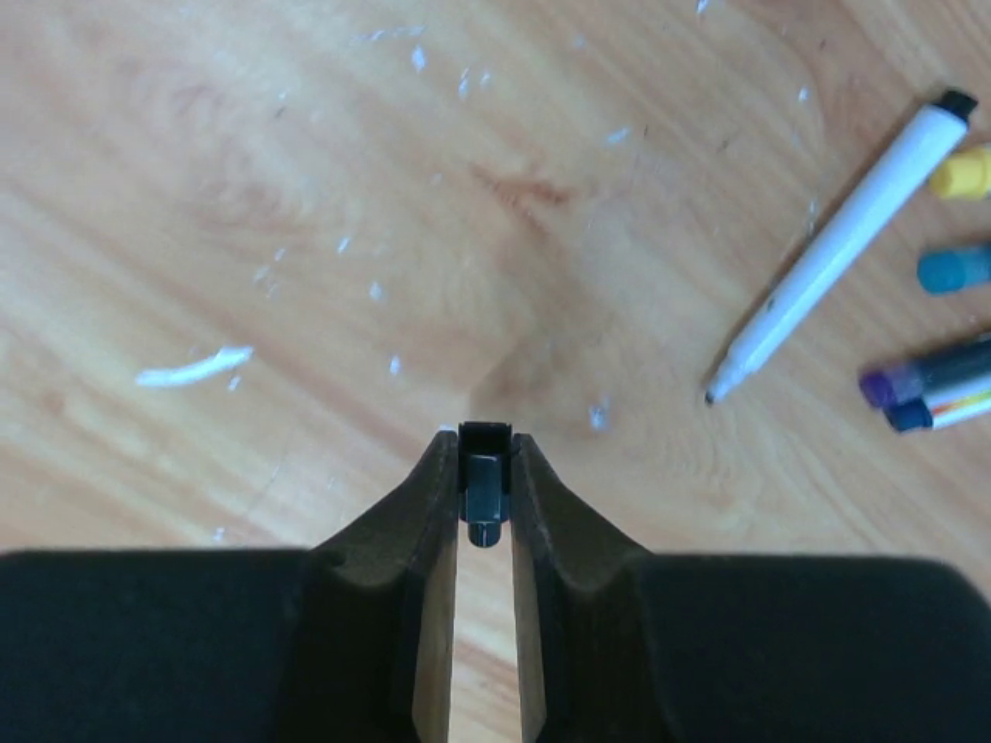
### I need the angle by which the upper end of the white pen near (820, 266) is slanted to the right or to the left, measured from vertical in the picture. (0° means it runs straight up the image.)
40 deg right

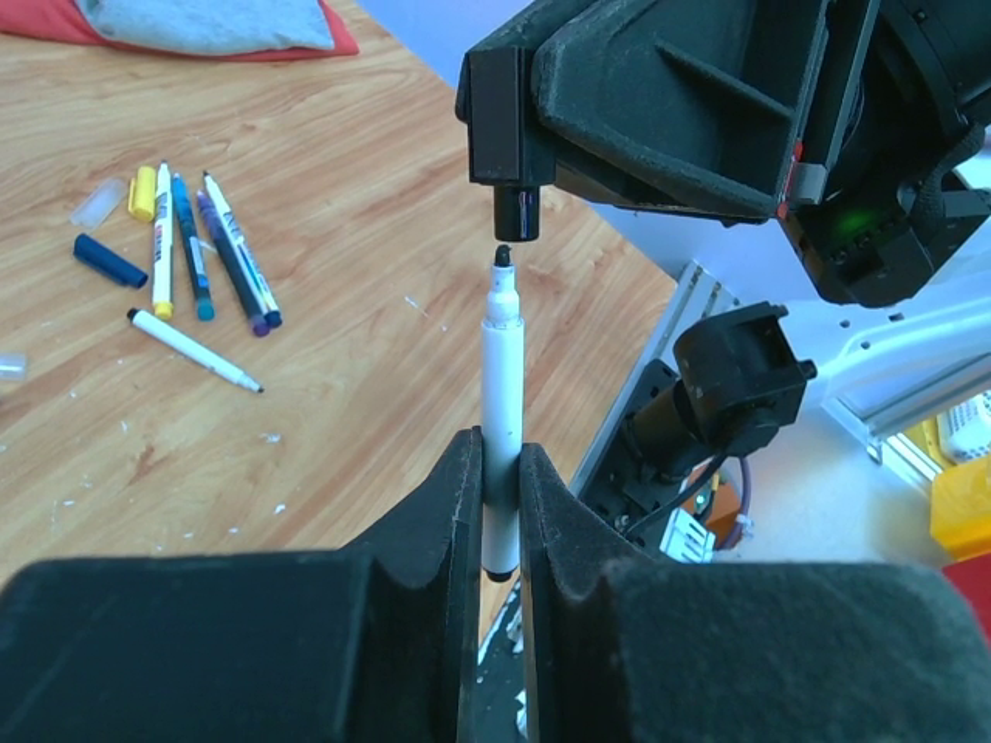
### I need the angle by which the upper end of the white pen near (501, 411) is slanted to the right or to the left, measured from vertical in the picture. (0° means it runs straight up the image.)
1 deg right

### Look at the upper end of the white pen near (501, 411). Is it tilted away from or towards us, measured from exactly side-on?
towards

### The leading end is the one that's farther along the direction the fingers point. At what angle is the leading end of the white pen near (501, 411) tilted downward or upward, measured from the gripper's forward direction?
63 deg up

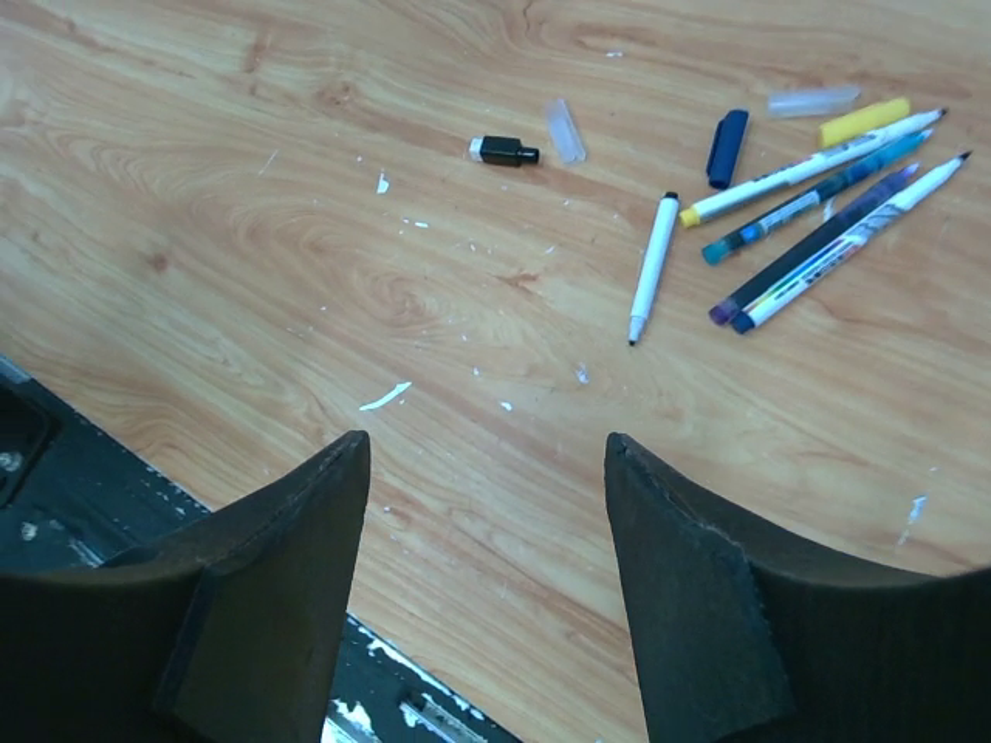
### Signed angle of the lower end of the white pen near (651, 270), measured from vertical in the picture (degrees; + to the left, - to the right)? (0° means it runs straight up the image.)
15

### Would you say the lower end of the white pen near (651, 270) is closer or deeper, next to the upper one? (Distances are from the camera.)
closer

